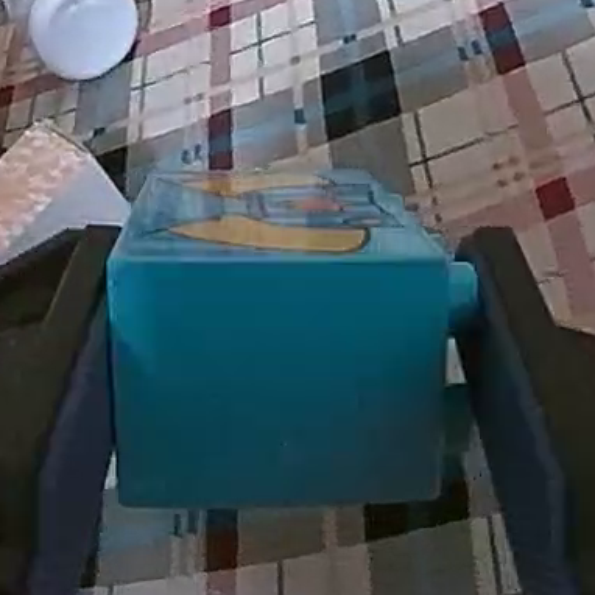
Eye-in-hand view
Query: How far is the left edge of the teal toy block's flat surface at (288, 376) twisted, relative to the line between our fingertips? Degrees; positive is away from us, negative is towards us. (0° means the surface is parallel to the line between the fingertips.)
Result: -1
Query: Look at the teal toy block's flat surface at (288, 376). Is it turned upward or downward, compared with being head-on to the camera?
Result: down
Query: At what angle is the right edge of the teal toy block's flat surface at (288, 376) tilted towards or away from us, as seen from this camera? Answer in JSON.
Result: {"direction": "away", "degrees": 1}
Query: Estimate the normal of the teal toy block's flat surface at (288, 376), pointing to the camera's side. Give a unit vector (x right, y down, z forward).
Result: [0.03, 0.30, -0.95]
